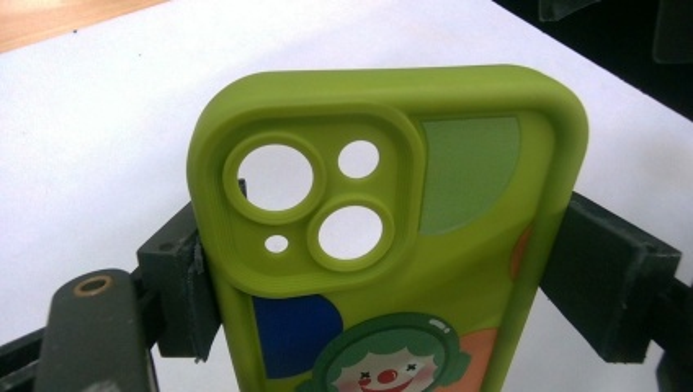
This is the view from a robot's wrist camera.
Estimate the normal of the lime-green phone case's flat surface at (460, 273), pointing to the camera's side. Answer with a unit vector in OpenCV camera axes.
x=0.15, y=0.44, z=-0.88
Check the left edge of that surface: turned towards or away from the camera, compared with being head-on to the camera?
Towards the camera
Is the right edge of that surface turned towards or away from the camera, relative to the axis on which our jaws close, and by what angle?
Away from the camera by 9°
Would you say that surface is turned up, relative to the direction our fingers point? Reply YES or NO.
NO
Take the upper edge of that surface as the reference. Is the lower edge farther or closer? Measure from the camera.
Farther
